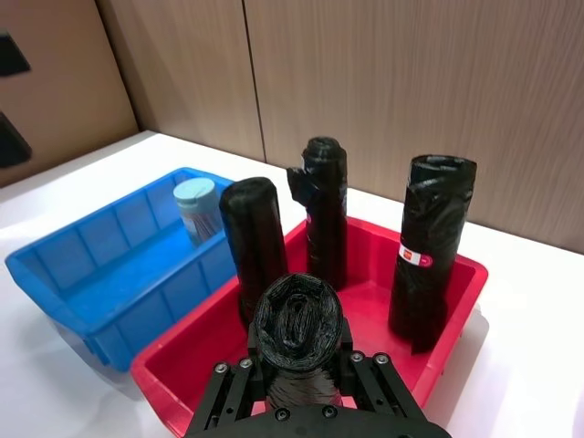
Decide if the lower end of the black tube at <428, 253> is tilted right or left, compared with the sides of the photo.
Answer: left
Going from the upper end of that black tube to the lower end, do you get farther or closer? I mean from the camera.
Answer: farther
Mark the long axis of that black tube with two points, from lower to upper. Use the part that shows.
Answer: <409, 351> and <447, 156>
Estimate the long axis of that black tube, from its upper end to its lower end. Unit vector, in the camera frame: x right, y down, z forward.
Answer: [0.02, 0.88, 0.47]
